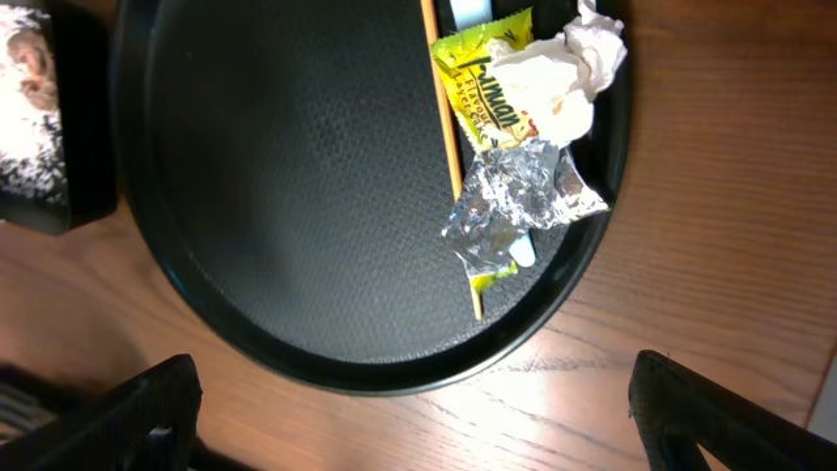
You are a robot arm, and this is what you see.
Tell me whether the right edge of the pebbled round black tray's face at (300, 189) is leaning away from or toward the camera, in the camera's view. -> toward
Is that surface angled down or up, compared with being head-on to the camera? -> down
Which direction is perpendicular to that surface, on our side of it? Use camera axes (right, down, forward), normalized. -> (-0.32, 0.21, -0.92)
